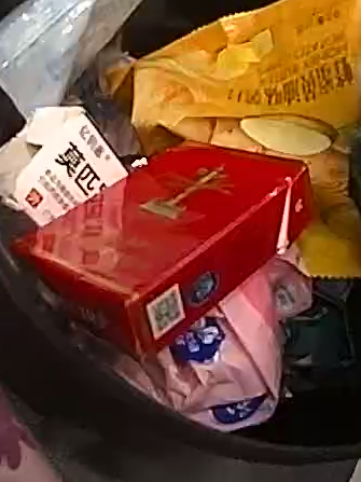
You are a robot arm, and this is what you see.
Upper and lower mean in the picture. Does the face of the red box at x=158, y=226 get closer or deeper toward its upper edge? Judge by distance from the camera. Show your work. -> Normal (right, down, forward): (-0.12, -0.81, -0.57)
Result: Deeper
